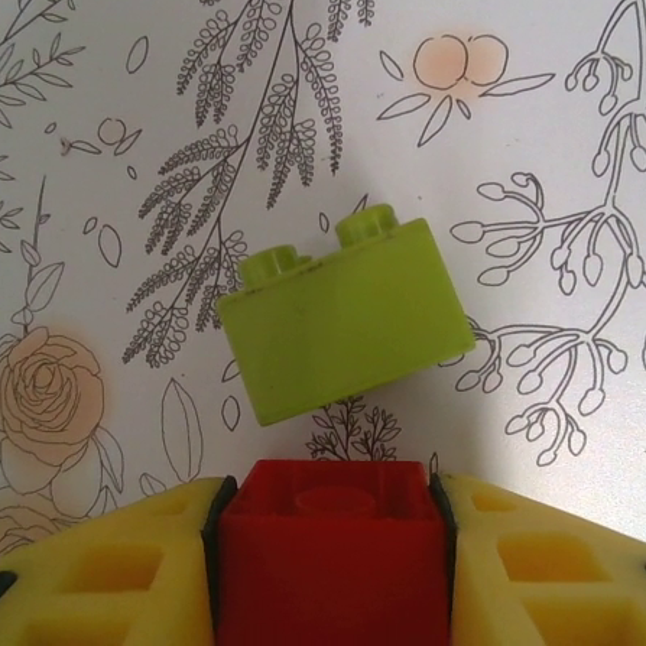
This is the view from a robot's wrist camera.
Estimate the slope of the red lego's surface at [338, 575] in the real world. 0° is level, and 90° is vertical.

4 degrees

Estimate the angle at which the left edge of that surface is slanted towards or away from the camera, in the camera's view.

away from the camera by 3 degrees

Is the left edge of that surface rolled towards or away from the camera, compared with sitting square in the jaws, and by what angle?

away from the camera by 4 degrees

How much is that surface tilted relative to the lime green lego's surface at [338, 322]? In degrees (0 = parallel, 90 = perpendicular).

5 degrees

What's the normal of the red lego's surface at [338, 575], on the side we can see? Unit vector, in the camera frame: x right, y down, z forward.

(-0.07, 0.00, -1.00)

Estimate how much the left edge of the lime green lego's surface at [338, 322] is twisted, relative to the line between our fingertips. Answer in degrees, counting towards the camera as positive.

-8

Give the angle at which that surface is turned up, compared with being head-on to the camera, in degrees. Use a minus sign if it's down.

-2

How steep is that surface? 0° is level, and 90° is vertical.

1 degree

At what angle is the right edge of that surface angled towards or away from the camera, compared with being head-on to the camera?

towards the camera by 6 degrees

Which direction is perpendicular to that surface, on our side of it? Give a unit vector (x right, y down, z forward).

(-0.14, 0.04, -0.99)

